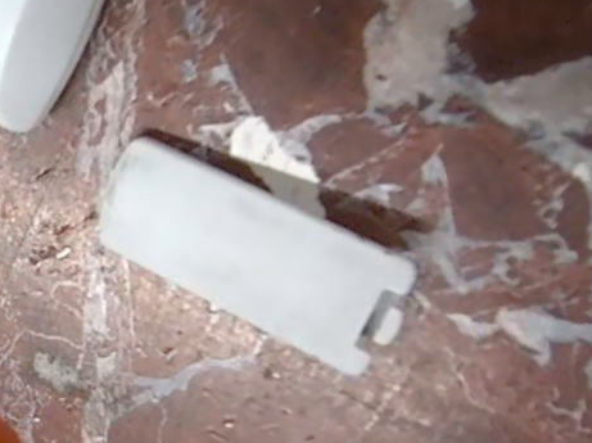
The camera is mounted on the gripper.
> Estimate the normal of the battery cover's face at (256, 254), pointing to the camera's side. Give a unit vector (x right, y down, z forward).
(-0.23, 0.21, -0.95)
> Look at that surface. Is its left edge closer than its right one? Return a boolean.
False
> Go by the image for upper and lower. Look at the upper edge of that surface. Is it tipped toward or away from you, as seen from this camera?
Toward
